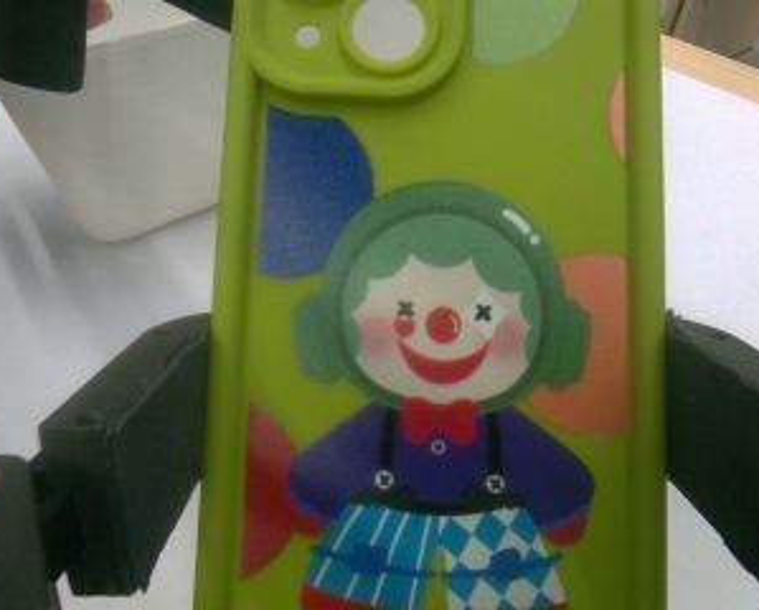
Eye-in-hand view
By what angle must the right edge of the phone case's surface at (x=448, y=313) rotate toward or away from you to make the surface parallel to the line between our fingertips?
turn it away from me by 2 degrees
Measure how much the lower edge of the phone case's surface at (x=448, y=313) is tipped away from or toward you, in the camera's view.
toward by 2 degrees
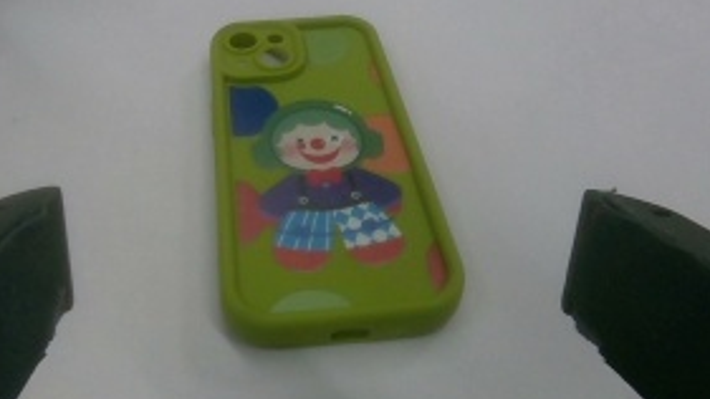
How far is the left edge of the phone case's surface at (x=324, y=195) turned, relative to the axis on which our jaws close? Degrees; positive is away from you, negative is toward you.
2
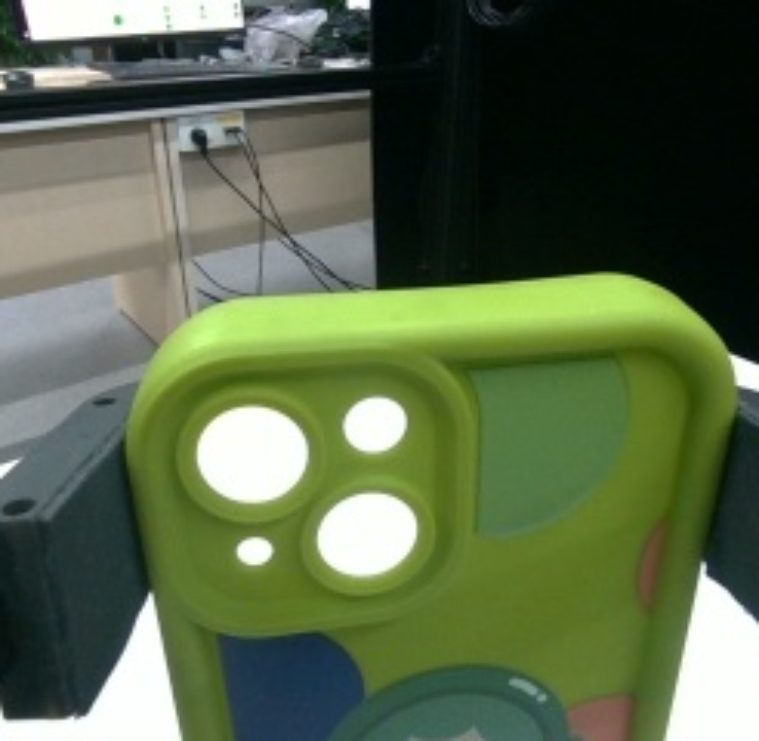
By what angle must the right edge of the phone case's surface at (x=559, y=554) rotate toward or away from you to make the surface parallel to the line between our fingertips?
turn it toward me by 6 degrees
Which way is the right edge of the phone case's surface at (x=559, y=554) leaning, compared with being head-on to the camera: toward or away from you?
away
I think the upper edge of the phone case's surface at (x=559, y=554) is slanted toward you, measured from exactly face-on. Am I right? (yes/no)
yes
